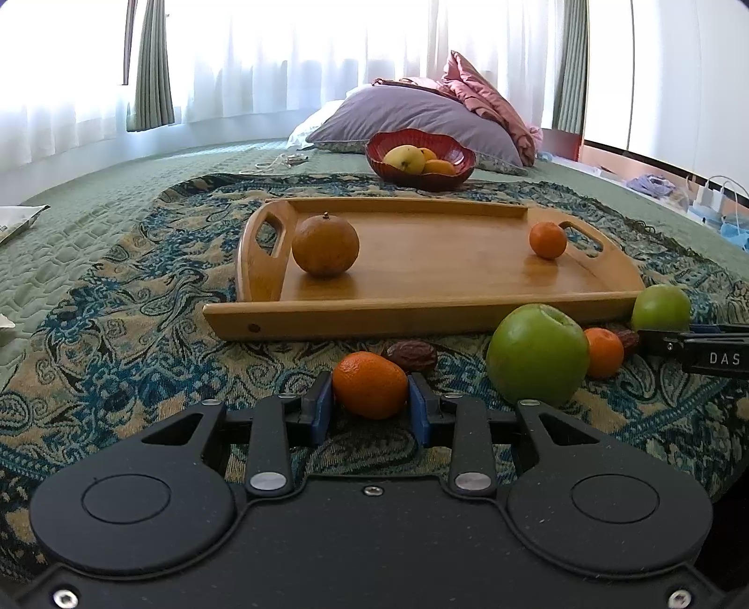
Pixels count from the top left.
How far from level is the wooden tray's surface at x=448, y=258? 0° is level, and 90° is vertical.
1°
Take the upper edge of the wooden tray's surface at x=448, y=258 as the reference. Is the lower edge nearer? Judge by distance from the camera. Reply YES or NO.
YES
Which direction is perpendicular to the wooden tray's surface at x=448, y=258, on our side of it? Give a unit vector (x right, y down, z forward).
x=0.05, y=-0.84, z=-0.54
